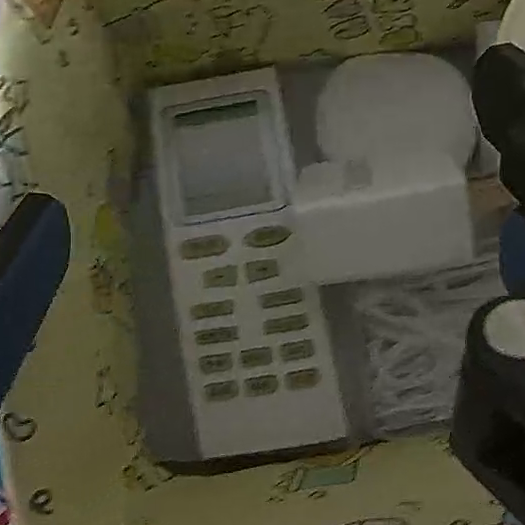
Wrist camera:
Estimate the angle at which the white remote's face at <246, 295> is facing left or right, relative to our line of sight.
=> Left by 5 degrees.
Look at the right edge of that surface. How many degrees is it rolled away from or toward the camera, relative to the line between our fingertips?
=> Toward the camera by 3 degrees.
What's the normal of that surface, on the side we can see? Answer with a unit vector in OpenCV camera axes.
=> x=-0.07, y=-0.11, z=-0.99
